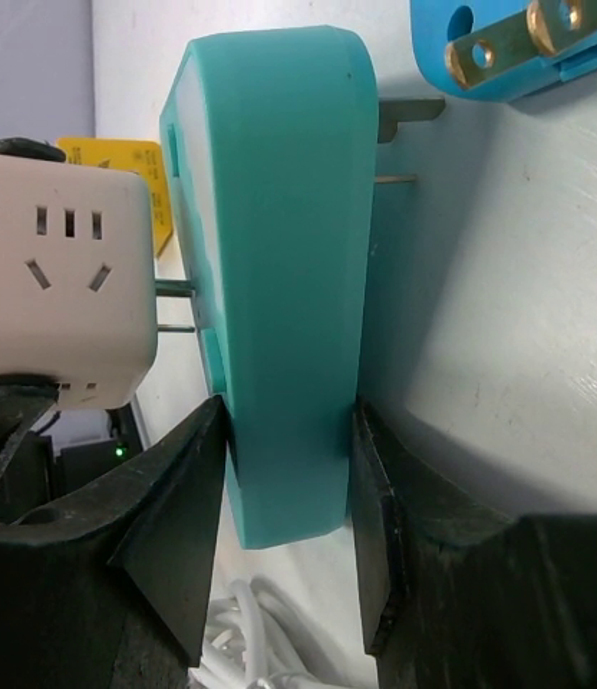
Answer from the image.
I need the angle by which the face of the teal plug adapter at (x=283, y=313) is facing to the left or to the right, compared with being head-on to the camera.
to the right by 11°
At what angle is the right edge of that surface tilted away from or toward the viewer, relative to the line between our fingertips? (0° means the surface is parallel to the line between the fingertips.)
away from the viewer by 12°
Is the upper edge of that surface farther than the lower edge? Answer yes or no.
no
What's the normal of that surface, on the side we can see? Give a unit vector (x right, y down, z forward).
(0.18, 0.58, -0.79)
